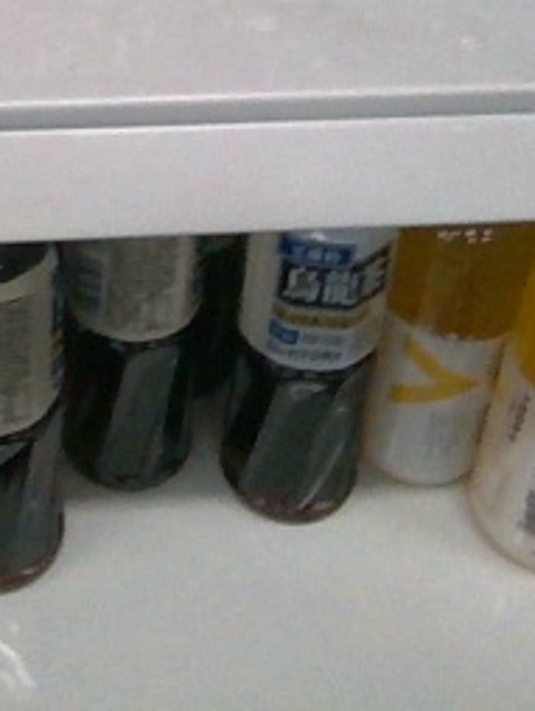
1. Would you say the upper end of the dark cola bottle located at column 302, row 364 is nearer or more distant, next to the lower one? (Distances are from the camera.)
nearer
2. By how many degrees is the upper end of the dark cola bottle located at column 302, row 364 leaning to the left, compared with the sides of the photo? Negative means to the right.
-9
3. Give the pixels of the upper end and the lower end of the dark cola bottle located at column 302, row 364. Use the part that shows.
column 326, row 217 and column 276, row 519
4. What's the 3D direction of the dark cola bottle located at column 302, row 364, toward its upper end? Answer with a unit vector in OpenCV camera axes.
[0.12, -0.71, -0.70]
